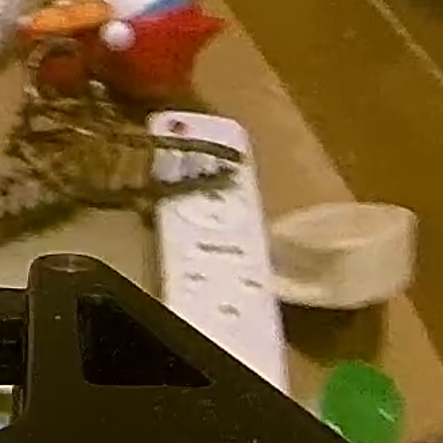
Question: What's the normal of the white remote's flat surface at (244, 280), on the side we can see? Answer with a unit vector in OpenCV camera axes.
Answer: (0.34, -0.68, -0.65)

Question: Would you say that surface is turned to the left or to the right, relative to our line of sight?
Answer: Right.

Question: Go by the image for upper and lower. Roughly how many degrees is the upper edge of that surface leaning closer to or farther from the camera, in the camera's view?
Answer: Farther by 44 degrees.

